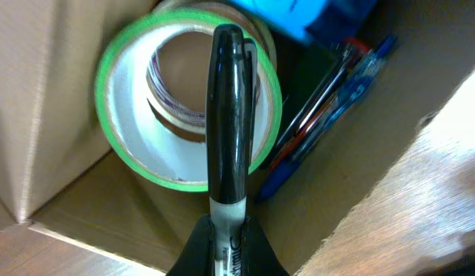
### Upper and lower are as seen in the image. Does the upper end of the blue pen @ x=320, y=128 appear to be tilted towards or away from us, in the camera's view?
towards

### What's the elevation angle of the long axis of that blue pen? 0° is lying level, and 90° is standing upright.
11 degrees

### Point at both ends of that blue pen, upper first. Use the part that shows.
x=396, y=38 and x=257, y=202

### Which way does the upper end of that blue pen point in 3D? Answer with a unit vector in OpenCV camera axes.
(0.44, -0.71, -0.55)

